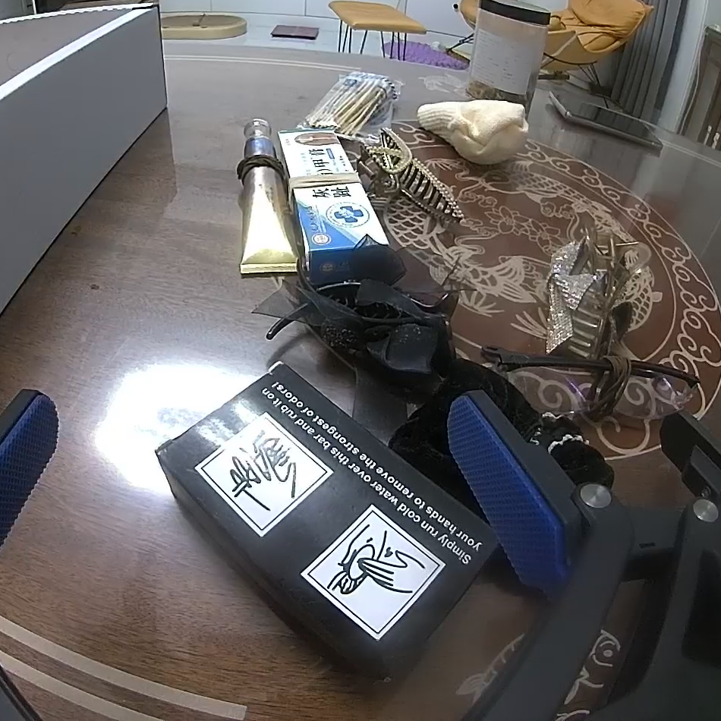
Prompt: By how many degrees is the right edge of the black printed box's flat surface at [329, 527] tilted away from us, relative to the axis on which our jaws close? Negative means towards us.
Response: -2

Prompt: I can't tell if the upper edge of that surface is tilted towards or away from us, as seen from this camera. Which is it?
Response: Away from us.

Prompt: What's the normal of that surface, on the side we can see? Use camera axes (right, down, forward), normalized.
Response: x=0.15, y=-0.58, z=-0.80

